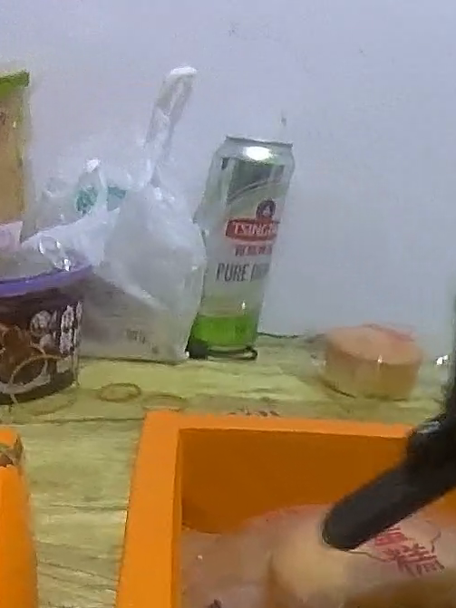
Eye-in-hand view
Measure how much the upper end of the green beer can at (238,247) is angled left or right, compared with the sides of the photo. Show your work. Ends: upper (257,138); lower (226,358)
Result: Right by 8°
